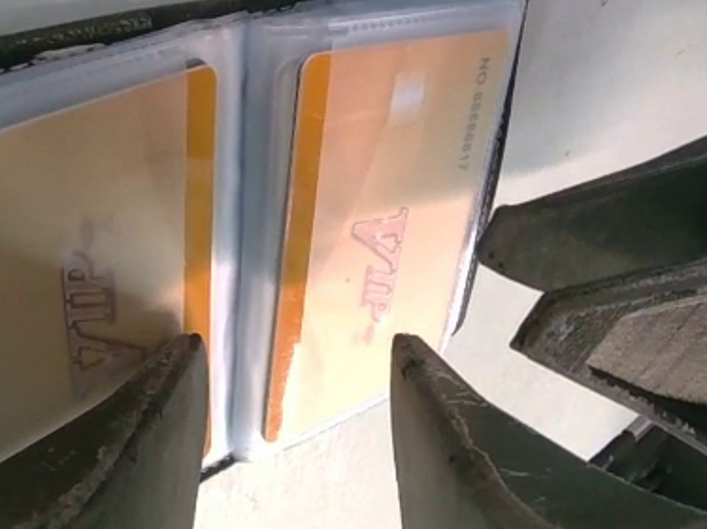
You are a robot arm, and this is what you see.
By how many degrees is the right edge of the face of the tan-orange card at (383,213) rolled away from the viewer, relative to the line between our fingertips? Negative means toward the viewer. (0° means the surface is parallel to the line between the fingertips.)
39
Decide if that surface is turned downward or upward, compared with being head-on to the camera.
down
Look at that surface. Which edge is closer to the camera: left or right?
left
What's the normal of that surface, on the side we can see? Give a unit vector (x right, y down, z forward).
x=0.67, y=0.44, z=-0.60
